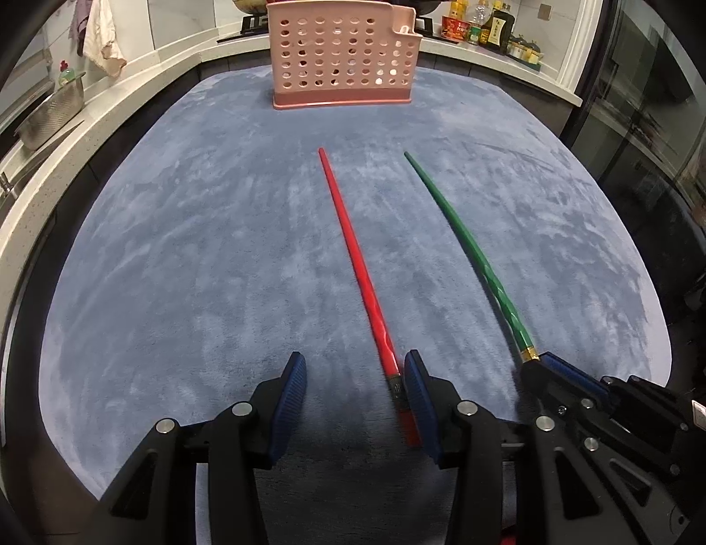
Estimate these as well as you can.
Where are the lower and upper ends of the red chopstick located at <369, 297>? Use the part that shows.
<414, 446> and <321, 147>
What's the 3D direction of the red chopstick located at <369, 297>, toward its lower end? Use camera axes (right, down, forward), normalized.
(0.25, 0.83, -0.50)
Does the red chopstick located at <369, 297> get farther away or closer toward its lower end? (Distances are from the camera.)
Closer
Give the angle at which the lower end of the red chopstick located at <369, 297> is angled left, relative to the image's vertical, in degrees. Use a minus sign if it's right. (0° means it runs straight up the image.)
-17
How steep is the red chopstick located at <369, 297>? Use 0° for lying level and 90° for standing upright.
0 degrees
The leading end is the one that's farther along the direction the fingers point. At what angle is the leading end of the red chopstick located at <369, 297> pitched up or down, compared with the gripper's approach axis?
Up by 46 degrees
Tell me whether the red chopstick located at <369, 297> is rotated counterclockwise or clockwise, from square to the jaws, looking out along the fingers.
Counterclockwise
